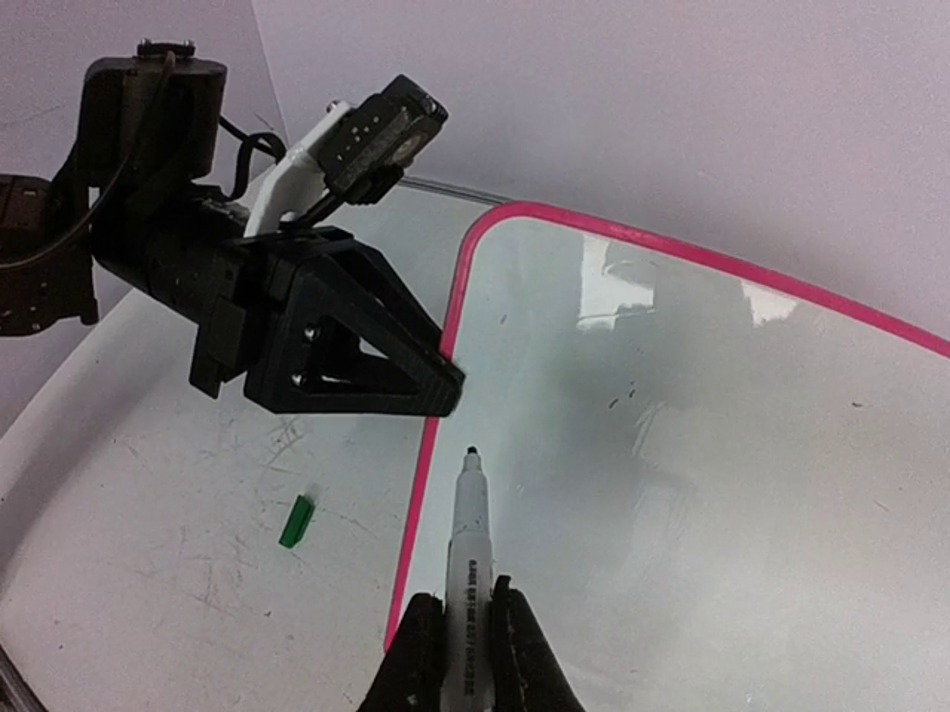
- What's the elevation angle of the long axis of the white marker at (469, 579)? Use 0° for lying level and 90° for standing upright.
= 27°
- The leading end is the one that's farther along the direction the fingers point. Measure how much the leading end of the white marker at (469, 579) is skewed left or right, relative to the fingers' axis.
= 2° right
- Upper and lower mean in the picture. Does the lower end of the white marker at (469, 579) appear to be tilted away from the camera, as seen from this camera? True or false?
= false
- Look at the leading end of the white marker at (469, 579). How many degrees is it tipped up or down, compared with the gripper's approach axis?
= 2° down
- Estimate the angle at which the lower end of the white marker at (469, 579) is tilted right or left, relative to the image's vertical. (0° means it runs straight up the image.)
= 2° left
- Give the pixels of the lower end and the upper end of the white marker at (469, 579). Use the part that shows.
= (464, 711) and (473, 447)
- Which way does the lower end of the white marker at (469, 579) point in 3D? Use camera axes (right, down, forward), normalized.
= [-0.01, 0.41, -0.91]
